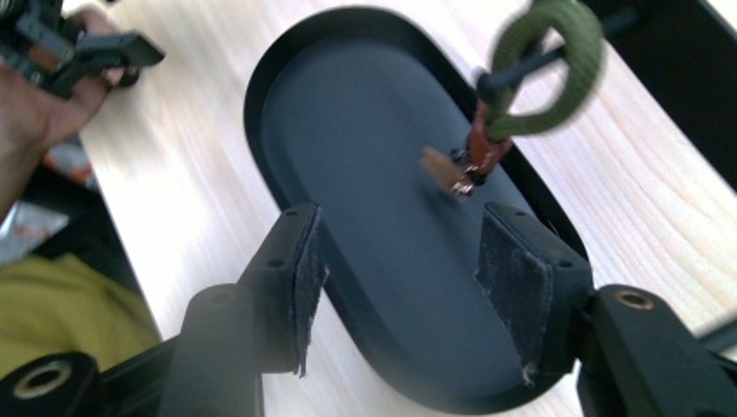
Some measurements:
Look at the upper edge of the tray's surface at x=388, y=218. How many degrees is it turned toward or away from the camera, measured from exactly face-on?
7 deg away
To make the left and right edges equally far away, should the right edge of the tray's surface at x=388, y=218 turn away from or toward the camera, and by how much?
turn it 4 deg away from the camera
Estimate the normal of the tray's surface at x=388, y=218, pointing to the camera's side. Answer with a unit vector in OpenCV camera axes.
[-0.13, -0.15, -0.98]
